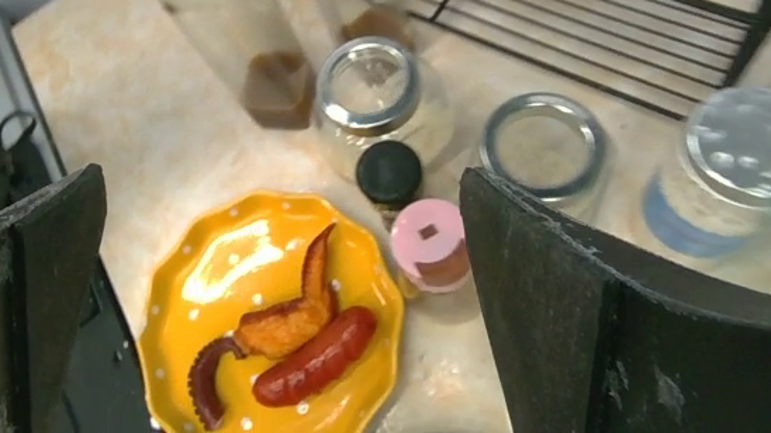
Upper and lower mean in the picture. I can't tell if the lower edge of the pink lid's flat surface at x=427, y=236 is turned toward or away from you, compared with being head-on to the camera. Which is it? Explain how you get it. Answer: Normal (right, down, forward): [-0.14, -0.29, -0.95]
Result: toward
